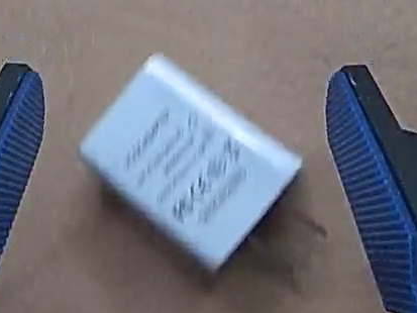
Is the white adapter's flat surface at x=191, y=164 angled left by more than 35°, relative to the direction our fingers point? Nope
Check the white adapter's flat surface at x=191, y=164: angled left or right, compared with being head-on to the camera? Left
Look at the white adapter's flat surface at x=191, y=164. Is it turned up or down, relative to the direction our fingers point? Up
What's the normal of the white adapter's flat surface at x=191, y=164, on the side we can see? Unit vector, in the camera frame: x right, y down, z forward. (-0.18, 0.01, -0.98)
